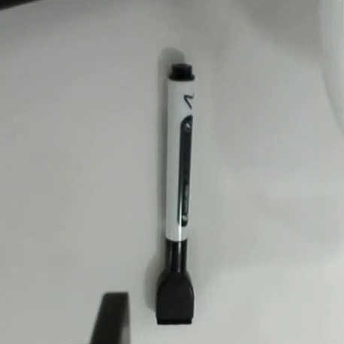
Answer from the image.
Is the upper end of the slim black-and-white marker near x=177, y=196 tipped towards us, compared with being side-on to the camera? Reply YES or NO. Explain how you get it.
Ends: upper x=180, y=61; lower x=174, y=325
Axis, lower to upper (right, down, forward): (0.02, -0.94, -0.34)
Result: YES
